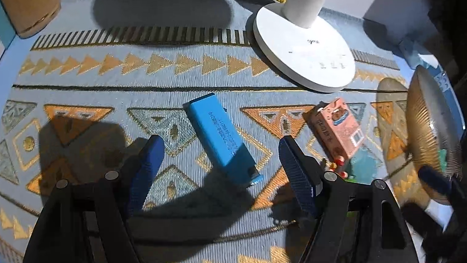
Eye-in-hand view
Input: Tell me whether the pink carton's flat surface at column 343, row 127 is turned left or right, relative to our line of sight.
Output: right
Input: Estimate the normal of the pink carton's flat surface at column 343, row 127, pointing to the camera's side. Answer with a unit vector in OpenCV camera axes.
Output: x=0.19, y=-0.31, z=-0.93
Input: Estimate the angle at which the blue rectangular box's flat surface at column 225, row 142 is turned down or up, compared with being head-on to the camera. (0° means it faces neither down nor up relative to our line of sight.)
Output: 17 degrees up
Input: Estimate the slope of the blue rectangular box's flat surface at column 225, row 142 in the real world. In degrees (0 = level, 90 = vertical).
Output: 1 degree
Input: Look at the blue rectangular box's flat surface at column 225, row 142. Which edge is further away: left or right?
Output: the right edge
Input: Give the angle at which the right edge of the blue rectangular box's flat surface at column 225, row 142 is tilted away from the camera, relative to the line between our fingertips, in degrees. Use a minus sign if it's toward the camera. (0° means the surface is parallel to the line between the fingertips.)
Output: 8
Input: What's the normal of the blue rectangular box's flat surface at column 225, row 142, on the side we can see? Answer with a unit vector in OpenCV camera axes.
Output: x=0.21, y=-0.34, z=-0.92
